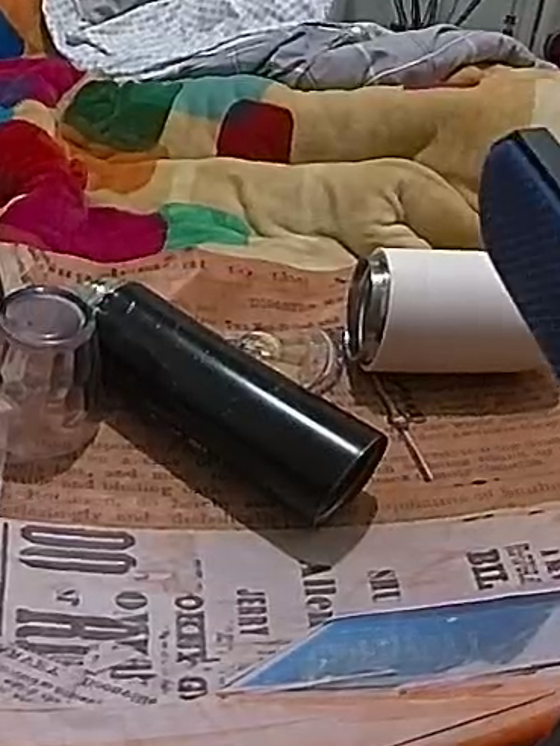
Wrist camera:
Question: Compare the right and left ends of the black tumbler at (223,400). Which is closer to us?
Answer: the right end

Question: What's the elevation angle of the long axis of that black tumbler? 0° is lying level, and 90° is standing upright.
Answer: 2 degrees

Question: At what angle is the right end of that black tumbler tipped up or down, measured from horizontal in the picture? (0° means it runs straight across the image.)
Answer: 36 degrees down

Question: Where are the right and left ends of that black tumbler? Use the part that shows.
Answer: (356,493) and (93,300)

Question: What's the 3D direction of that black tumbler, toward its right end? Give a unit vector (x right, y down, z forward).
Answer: x=0.76, y=0.55, z=-0.34

